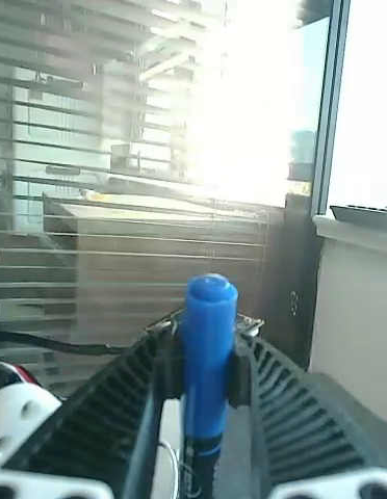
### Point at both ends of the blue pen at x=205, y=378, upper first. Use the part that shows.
x=210, y=273 and x=199, y=498

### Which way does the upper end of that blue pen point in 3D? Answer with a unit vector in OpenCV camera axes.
(0.03, -0.93, -0.37)

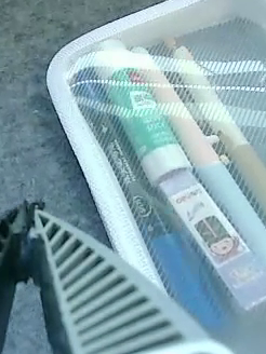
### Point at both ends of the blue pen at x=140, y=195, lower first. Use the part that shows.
x=213, y=330 and x=75, y=74

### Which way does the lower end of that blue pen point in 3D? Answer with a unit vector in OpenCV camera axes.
(0.41, 0.78, -0.48)

